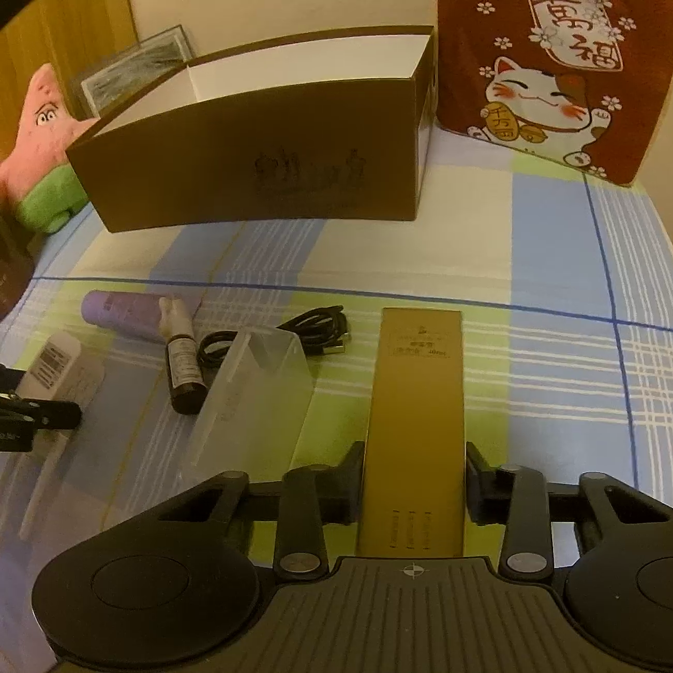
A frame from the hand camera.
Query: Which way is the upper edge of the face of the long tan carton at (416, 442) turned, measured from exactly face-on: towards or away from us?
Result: away
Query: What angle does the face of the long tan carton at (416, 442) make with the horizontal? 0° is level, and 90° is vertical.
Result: 2 degrees
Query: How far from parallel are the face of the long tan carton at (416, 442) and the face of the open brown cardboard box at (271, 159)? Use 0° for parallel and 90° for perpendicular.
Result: 87 degrees
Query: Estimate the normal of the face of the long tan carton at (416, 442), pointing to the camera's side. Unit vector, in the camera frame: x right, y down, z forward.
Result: x=-0.15, y=-0.59, z=-0.79
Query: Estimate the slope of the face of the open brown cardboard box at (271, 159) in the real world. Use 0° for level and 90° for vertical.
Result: 88 degrees
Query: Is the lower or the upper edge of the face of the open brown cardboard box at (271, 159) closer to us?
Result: upper
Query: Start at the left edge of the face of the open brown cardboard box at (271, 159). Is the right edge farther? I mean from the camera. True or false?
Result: false
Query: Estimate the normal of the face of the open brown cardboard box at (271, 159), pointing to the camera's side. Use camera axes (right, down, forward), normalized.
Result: x=-0.20, y=0.83, z=-0.52
